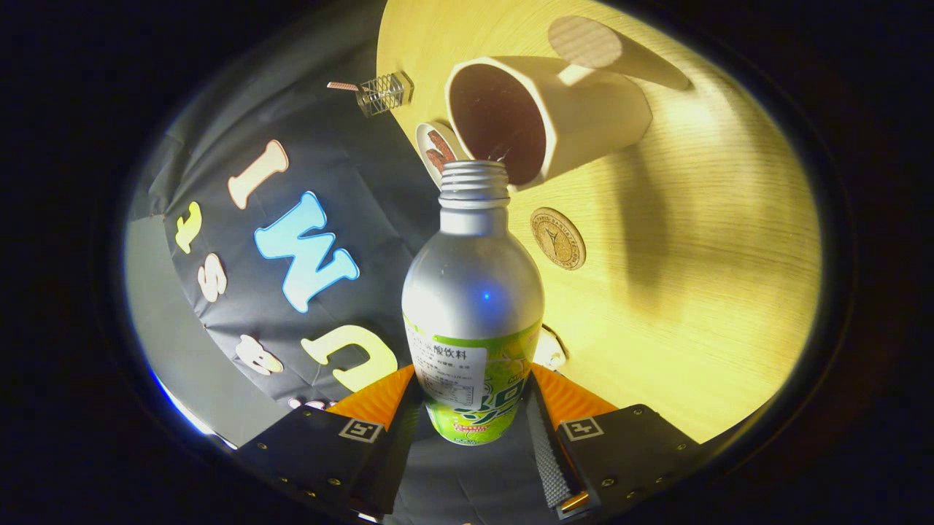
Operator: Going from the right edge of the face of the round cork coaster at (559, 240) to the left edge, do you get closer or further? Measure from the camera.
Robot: Further.
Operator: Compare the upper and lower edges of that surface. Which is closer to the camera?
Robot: The upper edge.
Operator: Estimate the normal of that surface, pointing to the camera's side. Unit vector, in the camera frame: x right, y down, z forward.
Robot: [-0.81, 0.54, -0.23]
